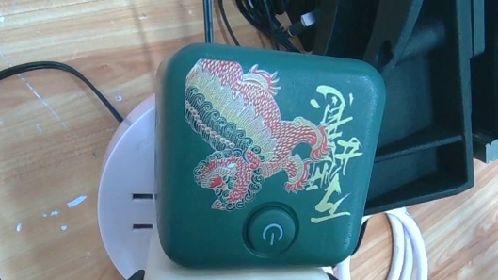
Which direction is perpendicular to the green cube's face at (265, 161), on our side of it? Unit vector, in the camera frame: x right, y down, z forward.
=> x=0.11, y=0.11, z=-0.99
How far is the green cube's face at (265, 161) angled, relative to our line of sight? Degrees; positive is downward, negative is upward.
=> 9
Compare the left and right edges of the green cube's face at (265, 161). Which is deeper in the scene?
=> right
